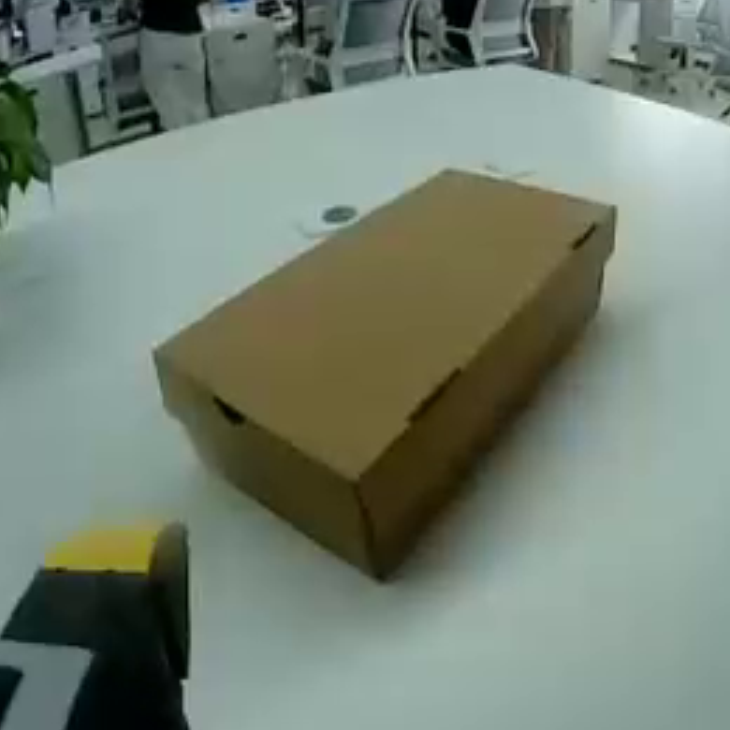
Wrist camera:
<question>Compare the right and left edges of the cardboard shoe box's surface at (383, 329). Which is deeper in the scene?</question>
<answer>The left edge</answer>
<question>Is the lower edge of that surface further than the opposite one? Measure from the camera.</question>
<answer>No</answer>
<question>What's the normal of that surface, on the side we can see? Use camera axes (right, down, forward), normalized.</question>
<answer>[-0.13, -0.76, -0.63]</answer>
